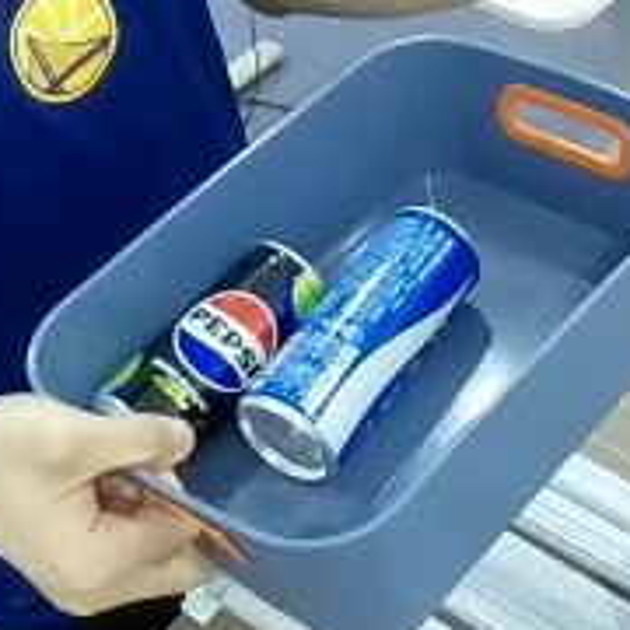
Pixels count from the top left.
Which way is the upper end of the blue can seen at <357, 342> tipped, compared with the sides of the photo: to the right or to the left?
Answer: Right.
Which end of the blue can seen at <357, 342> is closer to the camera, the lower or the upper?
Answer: Lower.
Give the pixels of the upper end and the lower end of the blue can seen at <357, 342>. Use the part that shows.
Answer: <452, 223> and <265, 461>
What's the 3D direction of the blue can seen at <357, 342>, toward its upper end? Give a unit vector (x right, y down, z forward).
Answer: [0.55, -0.68, 0.48]
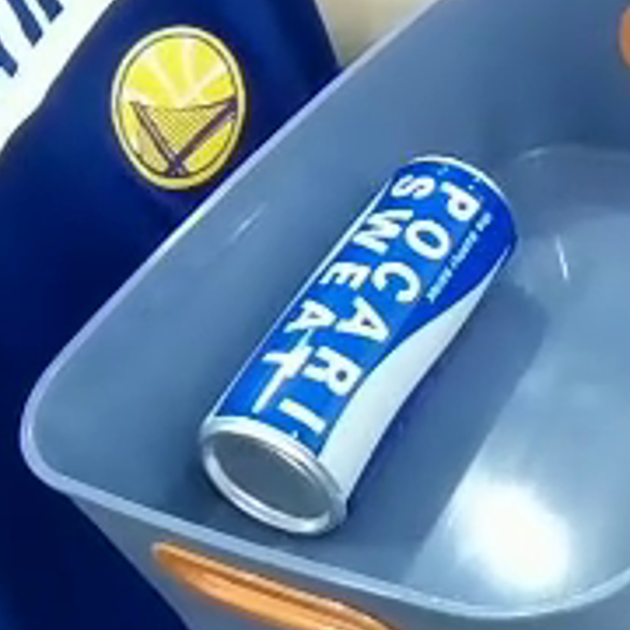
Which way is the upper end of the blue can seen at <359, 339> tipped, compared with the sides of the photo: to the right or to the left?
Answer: Right.
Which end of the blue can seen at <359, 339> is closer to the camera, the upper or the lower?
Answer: Lower.
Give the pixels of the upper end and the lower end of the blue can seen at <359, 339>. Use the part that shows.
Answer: <483, 172> and <241, 511>
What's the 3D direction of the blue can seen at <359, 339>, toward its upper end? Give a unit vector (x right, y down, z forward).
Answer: [0.50, -0.68, 0.54]
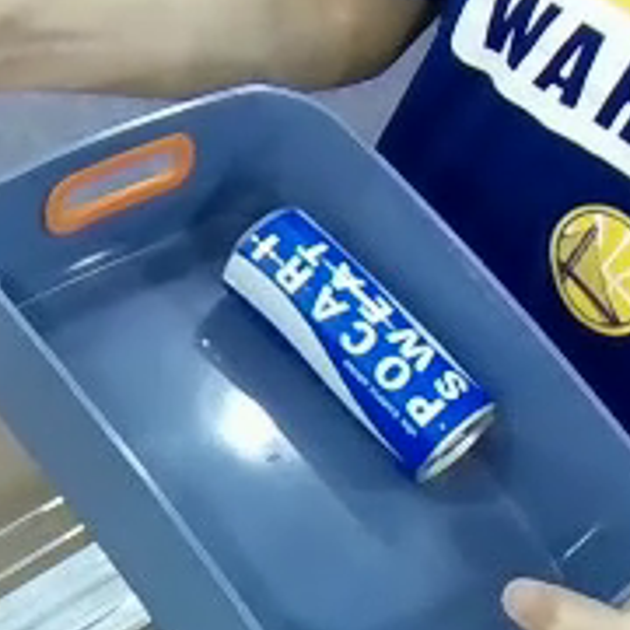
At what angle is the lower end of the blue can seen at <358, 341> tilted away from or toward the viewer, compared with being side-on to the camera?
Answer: Toward by 16 degrees.
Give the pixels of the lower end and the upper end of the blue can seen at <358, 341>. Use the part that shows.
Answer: <463, 456> and <249, 229>
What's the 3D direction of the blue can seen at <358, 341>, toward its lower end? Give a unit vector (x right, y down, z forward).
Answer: [0.65, 0.69, -0.31]
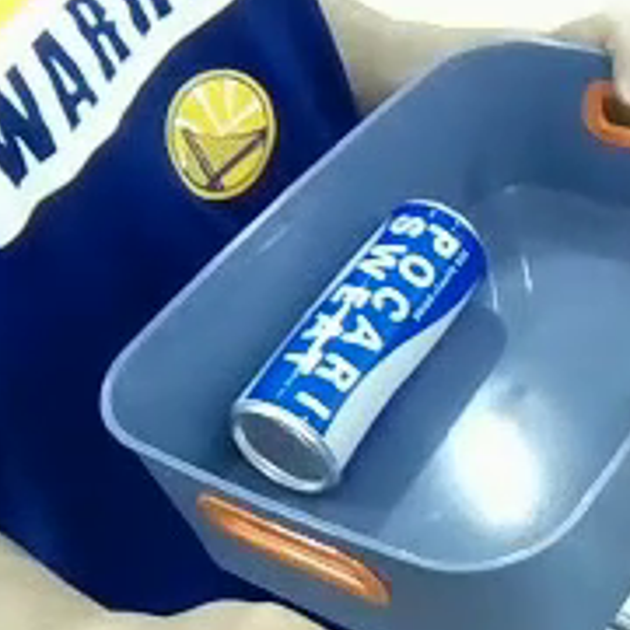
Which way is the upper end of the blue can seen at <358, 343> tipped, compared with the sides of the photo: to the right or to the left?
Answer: Right.
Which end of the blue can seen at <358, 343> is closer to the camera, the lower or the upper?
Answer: Lower.
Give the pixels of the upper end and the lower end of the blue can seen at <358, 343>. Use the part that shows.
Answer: <459, 215> and <260, 472>
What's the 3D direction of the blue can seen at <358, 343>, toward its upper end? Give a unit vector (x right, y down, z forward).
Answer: [0.53, -0.68, 0.50]
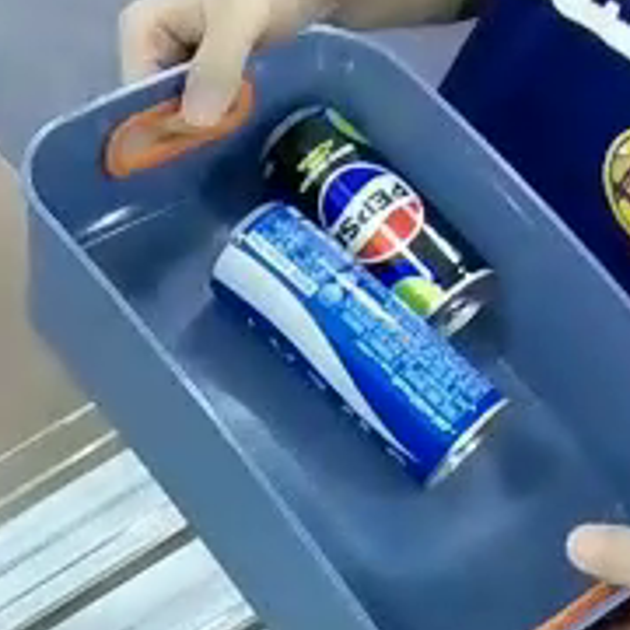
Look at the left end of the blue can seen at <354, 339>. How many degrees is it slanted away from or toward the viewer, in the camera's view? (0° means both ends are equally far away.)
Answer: Away by 15 degrees.
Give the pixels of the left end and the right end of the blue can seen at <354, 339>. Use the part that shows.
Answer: <231, 234> and <473, 449>
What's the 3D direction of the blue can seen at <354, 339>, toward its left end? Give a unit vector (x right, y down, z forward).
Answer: [-0.72, -0.63, 0.29]
